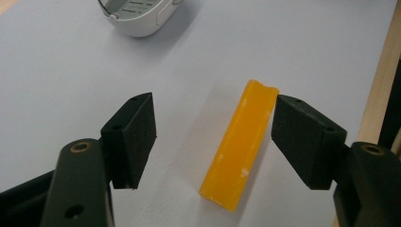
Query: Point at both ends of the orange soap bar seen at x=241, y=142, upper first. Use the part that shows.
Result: x=262, y=83 and x=218, y=204
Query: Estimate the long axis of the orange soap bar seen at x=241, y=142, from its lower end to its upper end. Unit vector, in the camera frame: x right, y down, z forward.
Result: [0.40, -0.84, 0.38]
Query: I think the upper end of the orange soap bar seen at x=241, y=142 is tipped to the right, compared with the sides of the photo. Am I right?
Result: Yes
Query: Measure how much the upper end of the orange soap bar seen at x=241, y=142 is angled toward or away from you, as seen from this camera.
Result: Away from me by 21 degrees
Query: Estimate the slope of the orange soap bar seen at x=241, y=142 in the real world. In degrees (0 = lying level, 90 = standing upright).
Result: 1 degree
